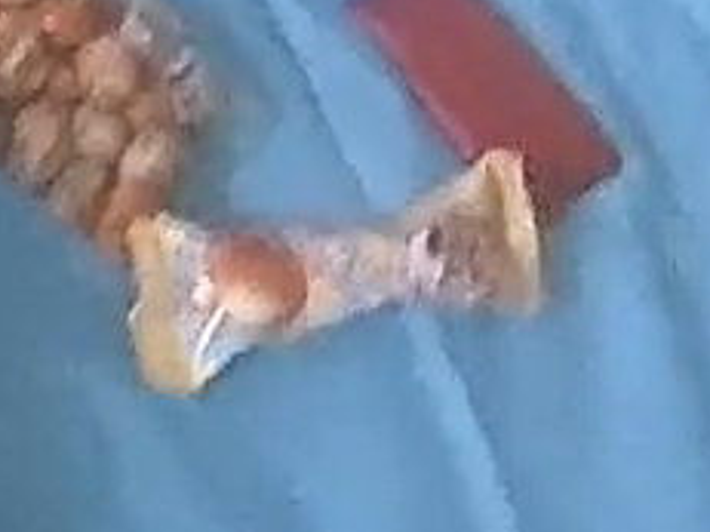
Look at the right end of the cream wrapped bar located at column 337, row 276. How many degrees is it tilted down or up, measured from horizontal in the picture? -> Up by 12°.
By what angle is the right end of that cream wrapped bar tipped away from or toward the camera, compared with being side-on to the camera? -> Away by 38°.
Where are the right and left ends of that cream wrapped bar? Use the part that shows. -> column 546, row 230 and column 125, row 321
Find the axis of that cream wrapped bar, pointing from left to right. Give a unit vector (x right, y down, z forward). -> [0.77, -0.17, 0.61]
